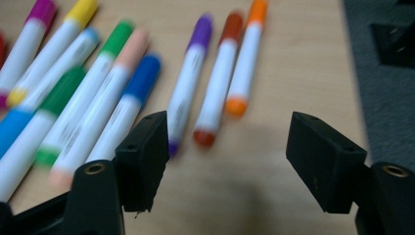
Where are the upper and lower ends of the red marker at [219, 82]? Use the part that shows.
[238, 11] and [202, 147]
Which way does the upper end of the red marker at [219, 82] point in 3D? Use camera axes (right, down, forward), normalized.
[0.23, -0.86, 0.46]
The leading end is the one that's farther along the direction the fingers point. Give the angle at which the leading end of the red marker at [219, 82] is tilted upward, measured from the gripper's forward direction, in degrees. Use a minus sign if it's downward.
44
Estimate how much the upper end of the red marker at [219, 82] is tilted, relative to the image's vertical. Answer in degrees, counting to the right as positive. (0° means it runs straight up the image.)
15
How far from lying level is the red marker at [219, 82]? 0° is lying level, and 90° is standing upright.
2 degrees
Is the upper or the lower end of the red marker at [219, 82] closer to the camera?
Lower
